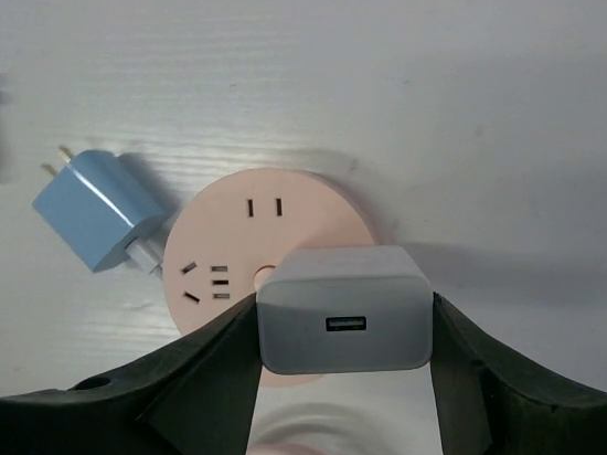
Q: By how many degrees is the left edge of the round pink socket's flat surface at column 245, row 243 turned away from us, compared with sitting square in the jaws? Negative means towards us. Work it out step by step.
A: Normal (right, down, forward): (-0.23, 0.09, -0.97)
Line between the fingertips: (0.99, 0.00, -0.15)
Result: 5
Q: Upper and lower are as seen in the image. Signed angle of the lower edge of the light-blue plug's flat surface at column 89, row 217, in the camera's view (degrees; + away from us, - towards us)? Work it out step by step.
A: Normal (right, down, forward): (-0.25, 0.10, -0.96)
Result: 7
